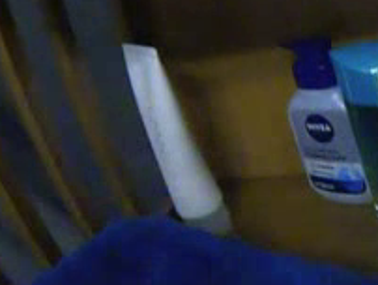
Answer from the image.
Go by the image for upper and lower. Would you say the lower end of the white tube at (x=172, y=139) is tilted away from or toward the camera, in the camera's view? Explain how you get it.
Ends: lower (x=215, y=235); upper (x=136, y=42)
Axis, upper to lower (right, down, forward): [0.31, 0.84, 0.44]
Result: away from the camera
